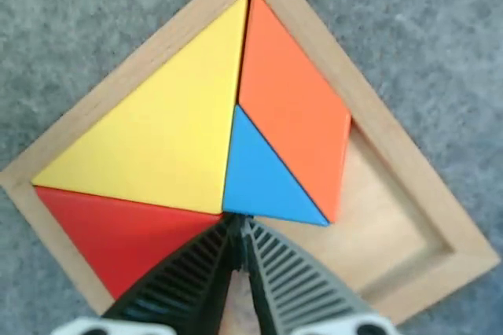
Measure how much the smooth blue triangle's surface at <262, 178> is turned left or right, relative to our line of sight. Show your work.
Normal (right, down, forward): [-0.15, 0.06, -0.99]
Result: 7 deg left.

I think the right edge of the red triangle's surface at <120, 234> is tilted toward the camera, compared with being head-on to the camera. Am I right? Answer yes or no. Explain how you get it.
Normal (right, down, forward): [-0.15, 0.06, -0.99]
Result: Yes.

